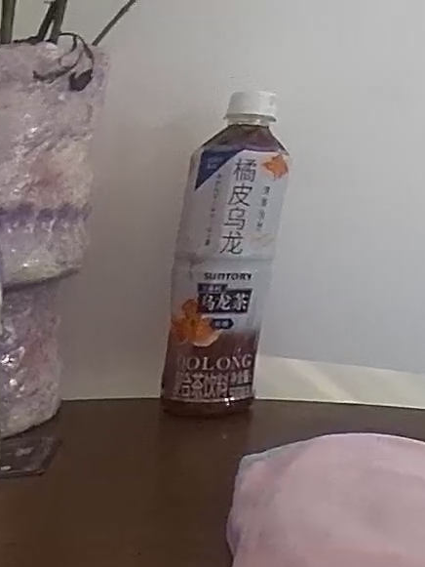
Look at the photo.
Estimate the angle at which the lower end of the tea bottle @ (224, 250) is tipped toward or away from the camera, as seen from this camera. away by 3°
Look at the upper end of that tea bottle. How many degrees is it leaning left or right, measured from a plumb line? 0°
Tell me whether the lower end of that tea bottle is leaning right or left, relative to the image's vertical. left
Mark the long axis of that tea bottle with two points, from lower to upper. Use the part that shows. (206, 414) and (256, 90)
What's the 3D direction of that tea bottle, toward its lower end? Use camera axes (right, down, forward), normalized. [-0.07, 0.99, 0.09]
